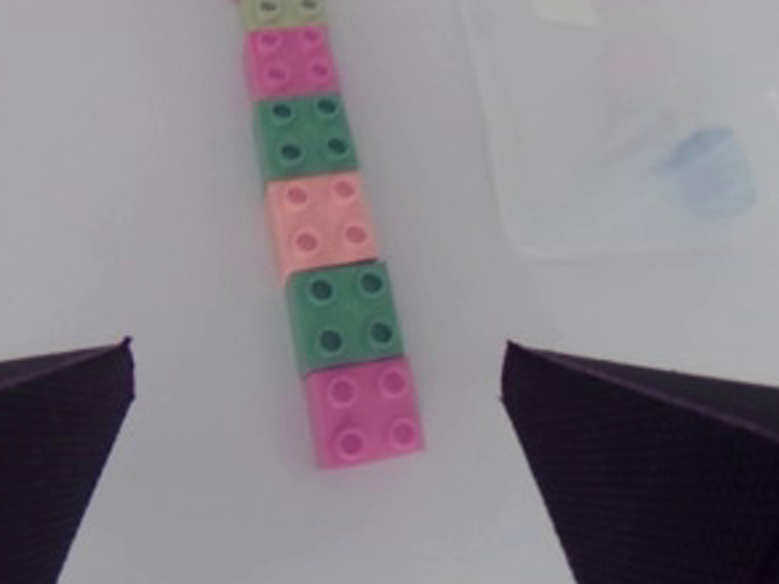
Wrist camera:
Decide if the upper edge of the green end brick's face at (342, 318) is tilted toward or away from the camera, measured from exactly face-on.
Away from the camera
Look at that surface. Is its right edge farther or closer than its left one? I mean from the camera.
Farther
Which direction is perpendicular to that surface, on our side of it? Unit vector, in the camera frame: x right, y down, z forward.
[0.24, -0.25, -0.94]
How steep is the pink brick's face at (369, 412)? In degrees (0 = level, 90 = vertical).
2 deg
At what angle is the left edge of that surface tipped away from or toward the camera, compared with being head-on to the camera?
13 deg toward the camera
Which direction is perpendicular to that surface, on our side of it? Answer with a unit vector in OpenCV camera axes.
[0.25, -0.23, -0.94]
